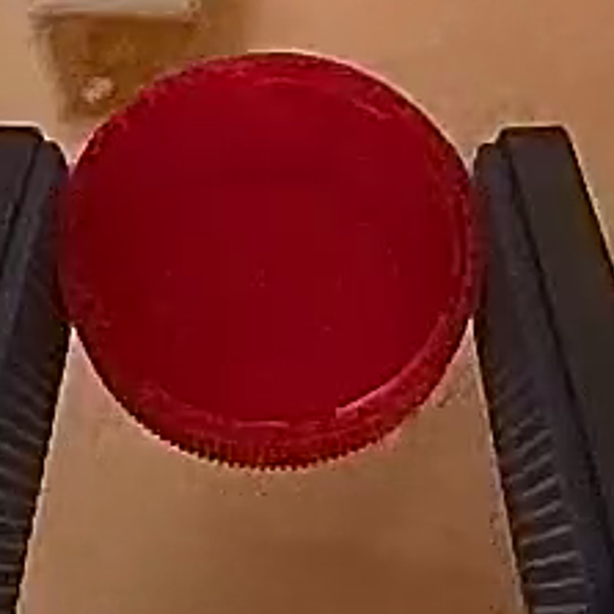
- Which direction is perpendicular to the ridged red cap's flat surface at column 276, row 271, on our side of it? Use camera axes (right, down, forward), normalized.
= [-0.06, -0.24, -0.97]
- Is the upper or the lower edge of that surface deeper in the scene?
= upper
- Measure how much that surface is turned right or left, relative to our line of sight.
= left by 5°
